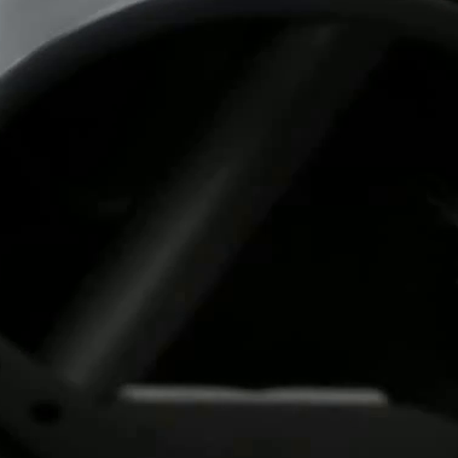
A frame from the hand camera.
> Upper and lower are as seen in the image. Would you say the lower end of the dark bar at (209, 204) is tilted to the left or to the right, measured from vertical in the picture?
left
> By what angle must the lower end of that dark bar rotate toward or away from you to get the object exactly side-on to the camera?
turn it toward me by 13 degrees
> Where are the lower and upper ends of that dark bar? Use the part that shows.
(74, 387) and (348, 16)
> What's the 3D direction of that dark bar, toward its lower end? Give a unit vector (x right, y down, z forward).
x=-0.58, y=0.78, z=0.23
